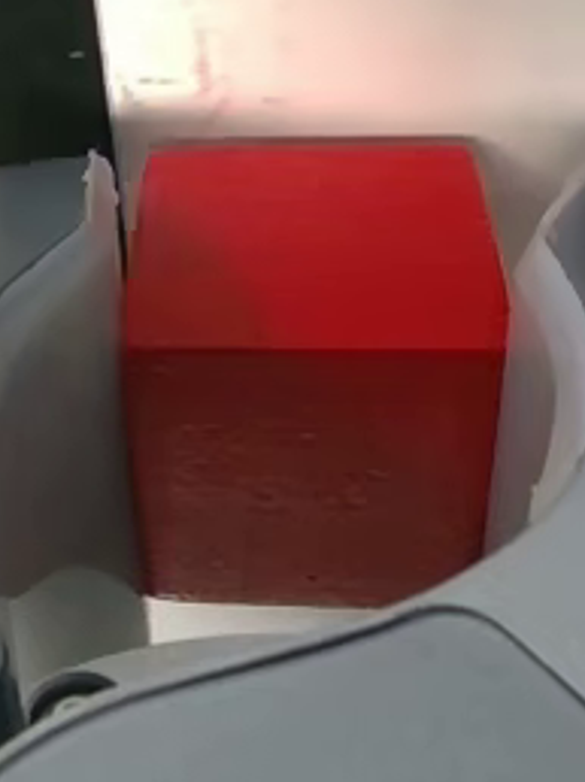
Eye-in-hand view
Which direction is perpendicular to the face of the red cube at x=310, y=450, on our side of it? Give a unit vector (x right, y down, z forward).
x=-0.03, y=0.60, z=-0.80
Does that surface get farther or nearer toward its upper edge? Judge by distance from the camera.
Nearer
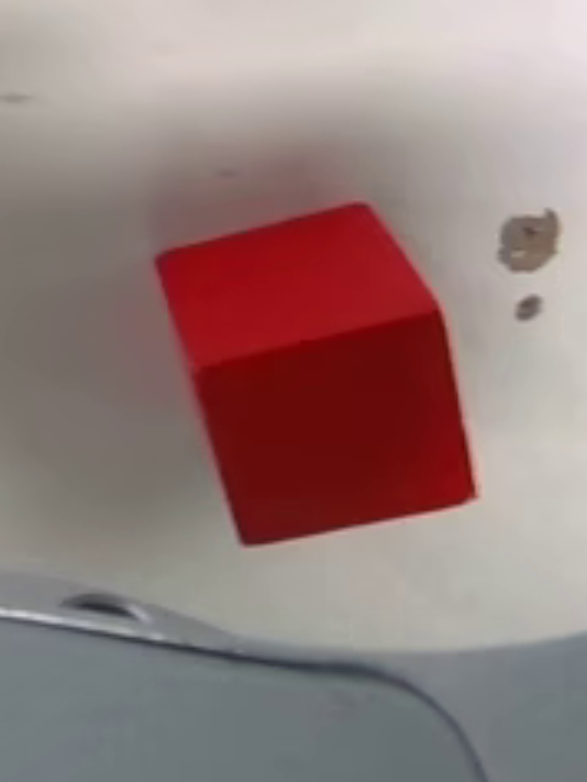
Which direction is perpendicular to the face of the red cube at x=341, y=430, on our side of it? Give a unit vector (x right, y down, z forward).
x=0.25, y=0.52, z=-0.82
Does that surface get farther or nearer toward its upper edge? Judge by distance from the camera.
Nearer
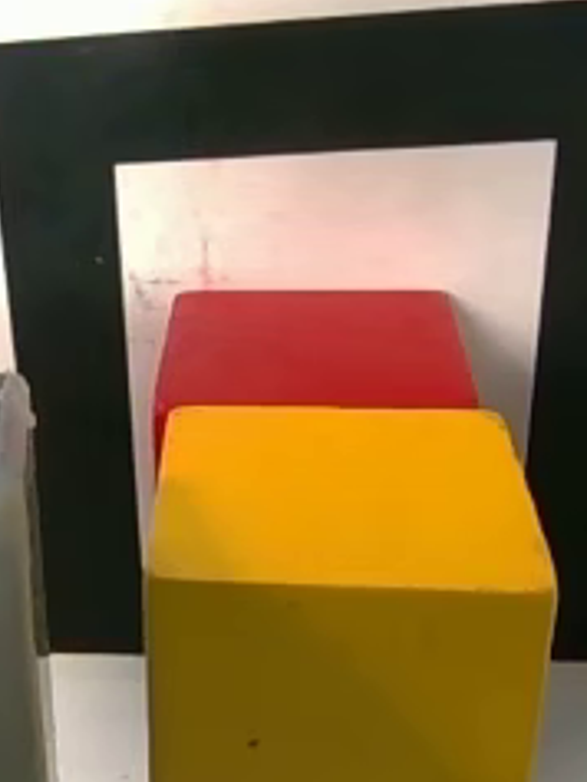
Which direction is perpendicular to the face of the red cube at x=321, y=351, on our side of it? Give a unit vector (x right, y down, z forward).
x=0.02, y=-0.90, z=-0.44
